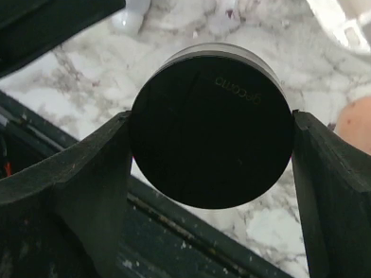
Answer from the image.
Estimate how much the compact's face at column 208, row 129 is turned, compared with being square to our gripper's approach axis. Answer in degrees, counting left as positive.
3

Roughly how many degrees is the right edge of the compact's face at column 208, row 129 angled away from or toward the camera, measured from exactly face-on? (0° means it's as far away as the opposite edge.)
7 deg toward

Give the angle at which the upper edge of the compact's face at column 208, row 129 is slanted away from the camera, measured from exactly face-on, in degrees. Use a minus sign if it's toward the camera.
-22

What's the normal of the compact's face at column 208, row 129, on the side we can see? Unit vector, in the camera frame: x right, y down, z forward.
x=-0.16, y=0.40, z=-0.90

